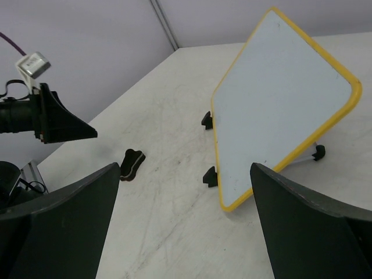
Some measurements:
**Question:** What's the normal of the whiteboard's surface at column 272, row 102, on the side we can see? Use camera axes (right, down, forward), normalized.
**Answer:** (-0.90, -0.34, -0.26)

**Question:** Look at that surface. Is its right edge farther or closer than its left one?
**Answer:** closer

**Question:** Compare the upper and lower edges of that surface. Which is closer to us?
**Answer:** the lower edge

